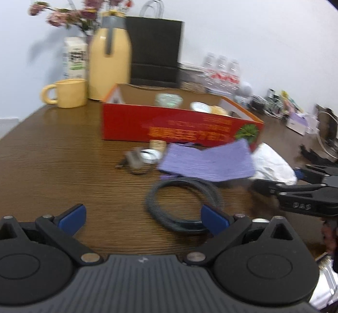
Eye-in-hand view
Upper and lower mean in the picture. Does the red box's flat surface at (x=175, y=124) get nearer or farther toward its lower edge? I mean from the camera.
Farther
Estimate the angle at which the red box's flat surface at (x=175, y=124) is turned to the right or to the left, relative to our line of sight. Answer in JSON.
{"direction": "right", "degrees": 11}
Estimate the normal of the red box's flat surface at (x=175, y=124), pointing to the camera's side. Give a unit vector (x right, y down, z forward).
[0.14, 0.57, -0.81]
